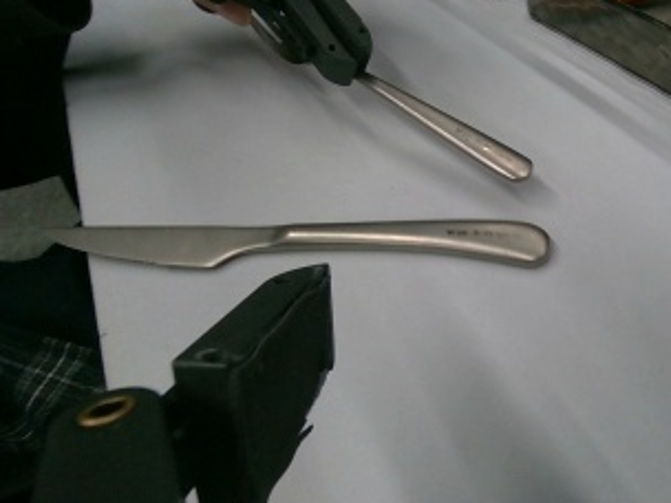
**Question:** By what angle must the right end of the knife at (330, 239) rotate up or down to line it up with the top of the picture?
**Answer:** Turn it 2° down.

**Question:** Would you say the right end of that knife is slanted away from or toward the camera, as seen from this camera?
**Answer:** Toward.

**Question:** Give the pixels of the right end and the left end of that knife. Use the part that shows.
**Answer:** (548, 232) and (47, 249)

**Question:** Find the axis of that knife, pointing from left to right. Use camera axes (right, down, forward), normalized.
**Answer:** x=0.91, y=-0.03, z=-0.41

